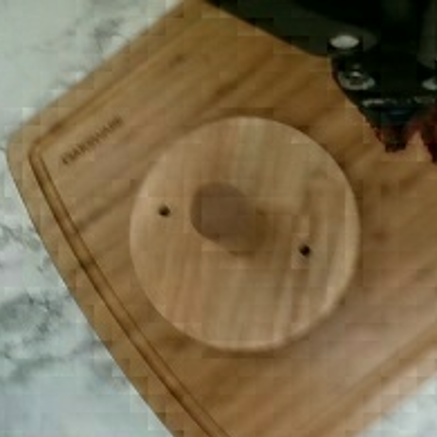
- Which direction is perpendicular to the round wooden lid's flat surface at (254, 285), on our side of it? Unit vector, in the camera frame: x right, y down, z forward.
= [-0.22, -0.19, -0.96]
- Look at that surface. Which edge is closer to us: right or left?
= the right edge
